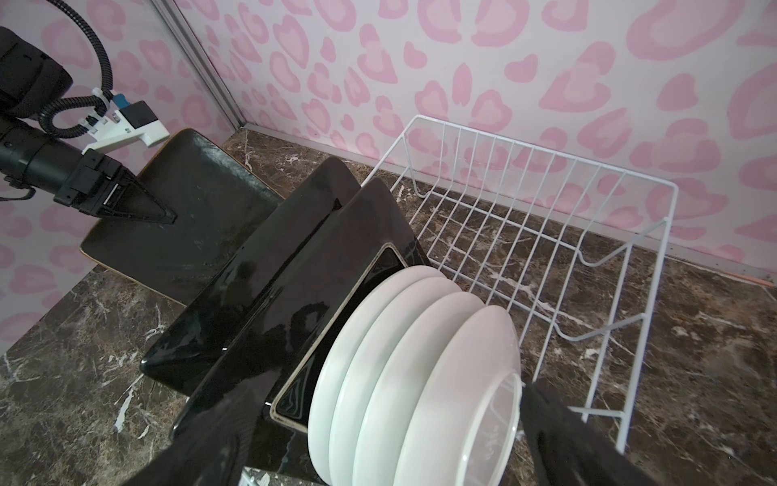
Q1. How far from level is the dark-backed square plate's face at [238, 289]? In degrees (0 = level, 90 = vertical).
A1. 42 deg

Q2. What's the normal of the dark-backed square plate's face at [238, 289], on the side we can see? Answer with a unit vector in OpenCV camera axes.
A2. (0.43, -0.10, -0.90)

